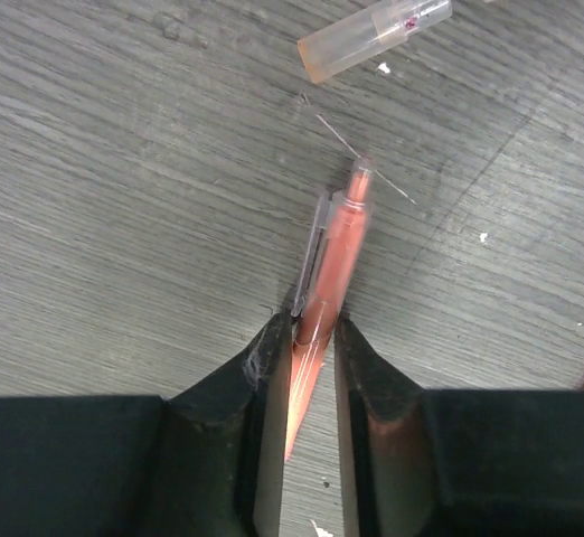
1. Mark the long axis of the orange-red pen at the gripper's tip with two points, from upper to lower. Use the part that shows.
column 365, row 158 and column 281, row 456
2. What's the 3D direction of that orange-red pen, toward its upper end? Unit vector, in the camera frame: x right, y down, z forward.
x=0.18, y=-0.83, z=-0.53
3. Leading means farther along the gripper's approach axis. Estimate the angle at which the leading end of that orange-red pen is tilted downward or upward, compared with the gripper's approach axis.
upward by 72°
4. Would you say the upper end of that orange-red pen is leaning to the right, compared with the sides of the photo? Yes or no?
yes
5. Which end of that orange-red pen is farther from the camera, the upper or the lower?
the lower end
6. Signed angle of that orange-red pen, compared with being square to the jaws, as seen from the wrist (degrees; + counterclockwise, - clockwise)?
-12
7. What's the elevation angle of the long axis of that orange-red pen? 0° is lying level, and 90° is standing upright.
2°
